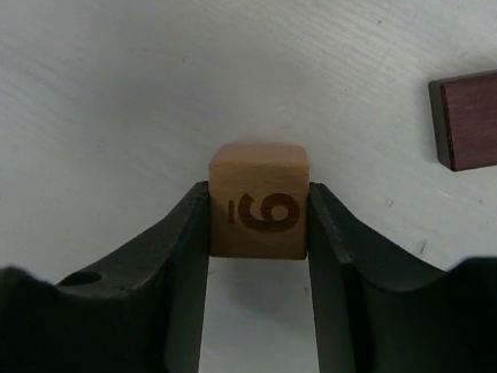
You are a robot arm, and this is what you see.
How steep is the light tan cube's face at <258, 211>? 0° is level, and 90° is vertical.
1°
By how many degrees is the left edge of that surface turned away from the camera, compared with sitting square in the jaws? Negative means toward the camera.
2
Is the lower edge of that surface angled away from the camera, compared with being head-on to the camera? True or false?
True
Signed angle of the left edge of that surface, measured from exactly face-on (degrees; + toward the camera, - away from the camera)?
-3
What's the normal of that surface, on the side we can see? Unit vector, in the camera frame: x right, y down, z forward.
(-0.08, 0.23, -0.97)
